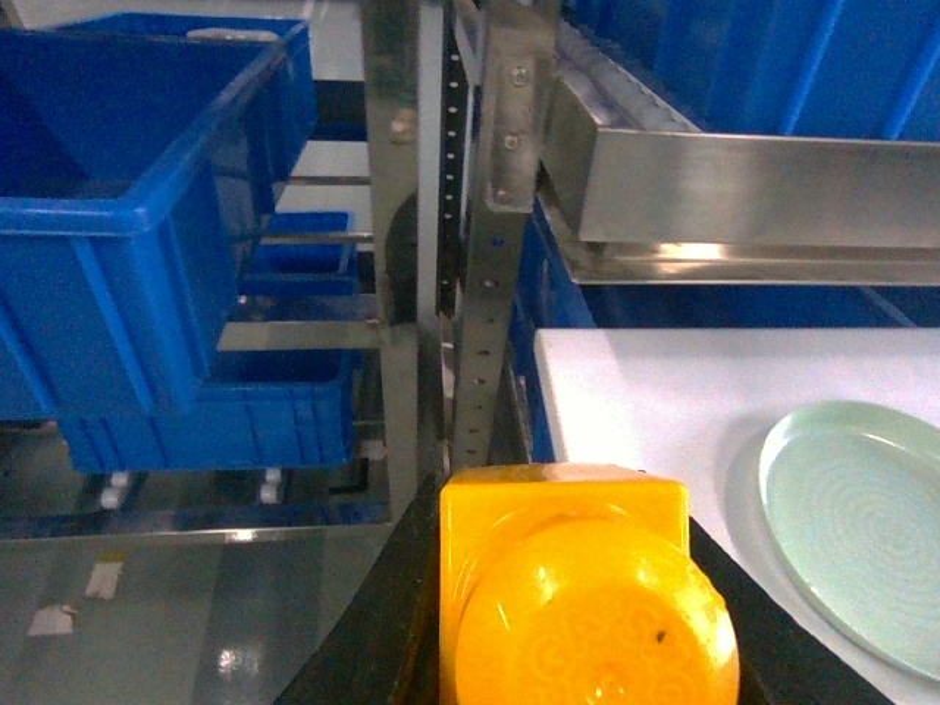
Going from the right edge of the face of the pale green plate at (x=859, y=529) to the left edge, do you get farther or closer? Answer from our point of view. closer
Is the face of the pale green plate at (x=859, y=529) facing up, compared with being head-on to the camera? yes
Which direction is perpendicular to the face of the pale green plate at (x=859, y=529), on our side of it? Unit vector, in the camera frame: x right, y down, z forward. [0.08, -0.66, -0.74]
